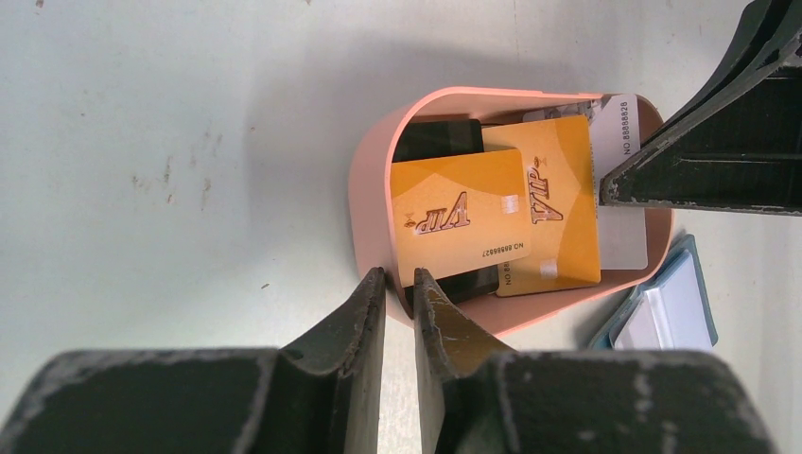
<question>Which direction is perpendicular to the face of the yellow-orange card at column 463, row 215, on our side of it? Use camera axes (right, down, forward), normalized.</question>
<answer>(0.38, 0.07, -0.92)</answer>
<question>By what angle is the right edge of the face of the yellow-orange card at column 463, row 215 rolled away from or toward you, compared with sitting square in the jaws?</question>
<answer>23 deg away.</answer>
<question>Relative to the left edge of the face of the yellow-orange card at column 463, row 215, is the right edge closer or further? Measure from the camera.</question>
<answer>Further.</answer>
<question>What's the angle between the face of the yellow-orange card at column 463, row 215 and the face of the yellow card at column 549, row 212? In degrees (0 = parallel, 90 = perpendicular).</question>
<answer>30 deg.</answer>
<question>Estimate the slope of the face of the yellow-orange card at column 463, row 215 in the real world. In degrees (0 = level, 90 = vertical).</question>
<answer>8 deg.</answer>
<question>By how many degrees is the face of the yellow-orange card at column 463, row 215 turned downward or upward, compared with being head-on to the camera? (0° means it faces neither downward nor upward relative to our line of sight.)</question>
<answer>3 deg down.</answer>
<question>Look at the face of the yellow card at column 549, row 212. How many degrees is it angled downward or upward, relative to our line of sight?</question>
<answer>3 deg down.</answer>
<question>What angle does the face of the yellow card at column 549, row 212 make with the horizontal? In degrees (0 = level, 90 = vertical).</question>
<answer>38 deg.</answer>
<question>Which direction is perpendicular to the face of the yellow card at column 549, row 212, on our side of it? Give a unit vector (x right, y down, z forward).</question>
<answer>(-0.13, 0.08, -0.99)</answer>
